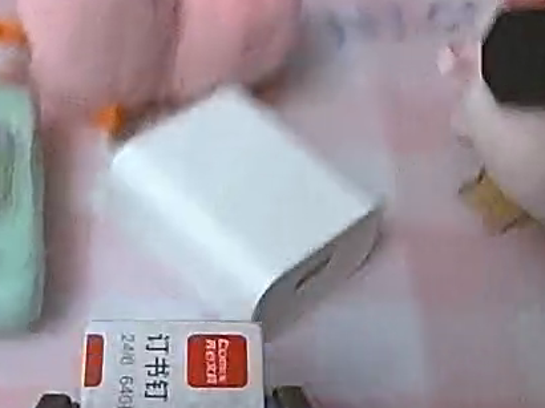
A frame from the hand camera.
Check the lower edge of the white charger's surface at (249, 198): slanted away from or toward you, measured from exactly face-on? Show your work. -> Normal (right, down, forward): (0.14, -0.63, -0.76)
Result: toward
